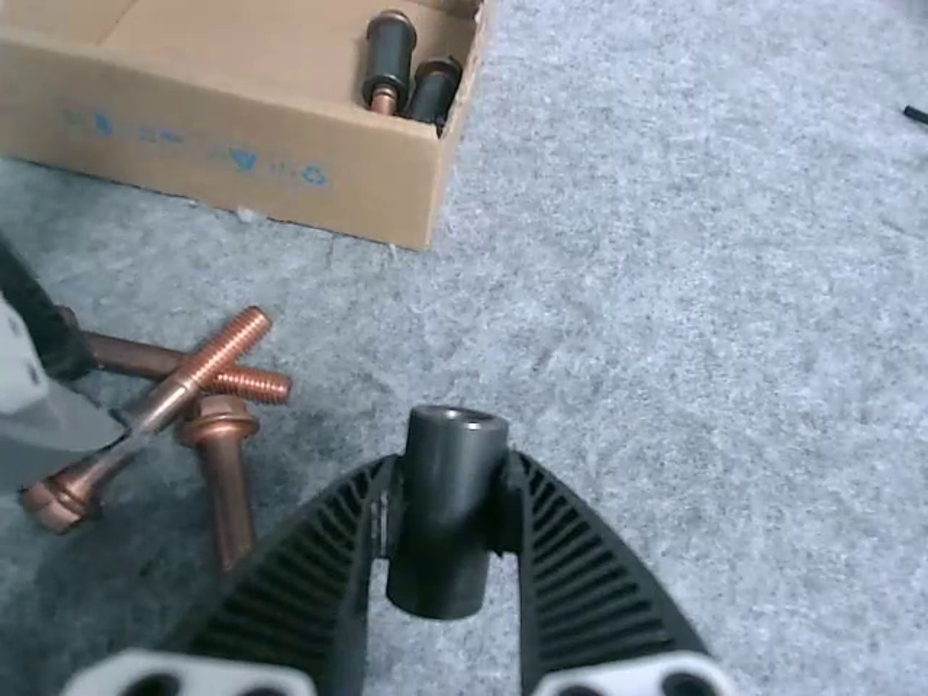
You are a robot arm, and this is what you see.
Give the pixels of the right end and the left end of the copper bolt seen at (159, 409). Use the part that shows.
(261, 310) and (43, 524)
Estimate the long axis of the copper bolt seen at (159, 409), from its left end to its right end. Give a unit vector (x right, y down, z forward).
[0.59, -0.72, 0.38]
